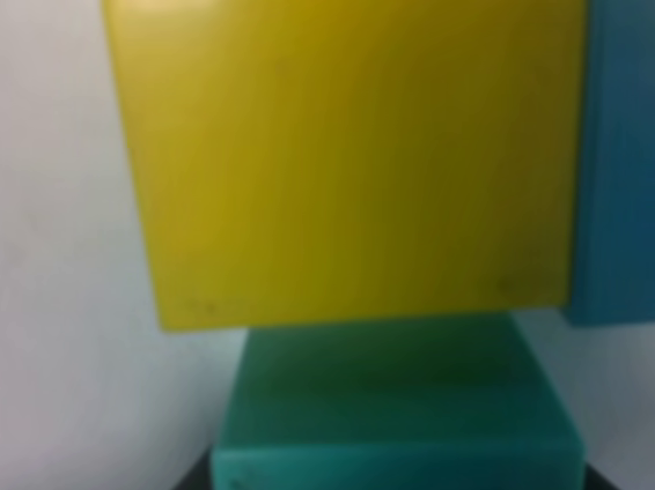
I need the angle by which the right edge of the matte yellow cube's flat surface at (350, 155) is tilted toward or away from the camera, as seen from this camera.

4° away.

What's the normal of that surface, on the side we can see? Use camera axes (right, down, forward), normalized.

[0.03, 0.26, -0.97]

